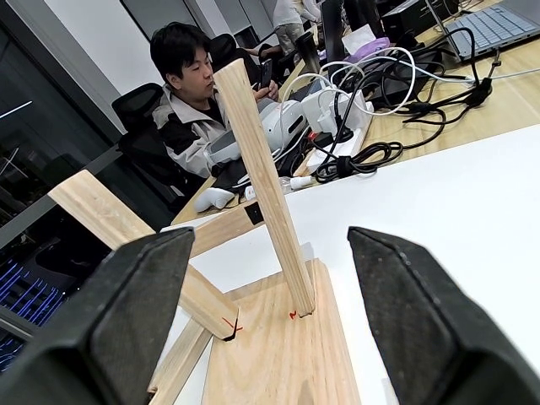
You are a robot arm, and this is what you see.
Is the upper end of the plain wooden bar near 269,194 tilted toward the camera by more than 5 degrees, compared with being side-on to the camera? yes
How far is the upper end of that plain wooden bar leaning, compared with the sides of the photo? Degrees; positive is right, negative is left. -18
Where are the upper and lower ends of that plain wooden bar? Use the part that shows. 227,63 and 308,314
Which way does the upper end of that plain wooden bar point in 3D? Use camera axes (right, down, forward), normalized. (-0.30, -0.90, -0.33)
